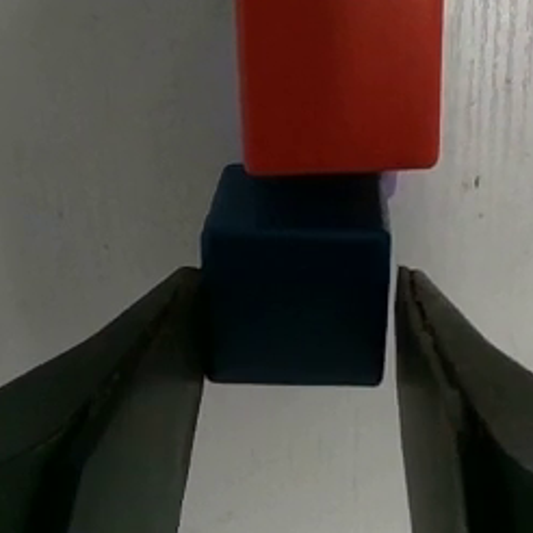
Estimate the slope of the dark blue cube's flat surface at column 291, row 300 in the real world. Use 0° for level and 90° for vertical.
1 degree
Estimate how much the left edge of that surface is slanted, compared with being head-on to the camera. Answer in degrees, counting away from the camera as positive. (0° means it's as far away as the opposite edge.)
0
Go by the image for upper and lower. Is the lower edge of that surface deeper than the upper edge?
Yes
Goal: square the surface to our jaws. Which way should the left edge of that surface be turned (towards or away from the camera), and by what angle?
Turn it away from the camera by 3 degrees
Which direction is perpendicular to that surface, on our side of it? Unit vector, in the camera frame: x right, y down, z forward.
(-0.03, 0.44, -0.90)
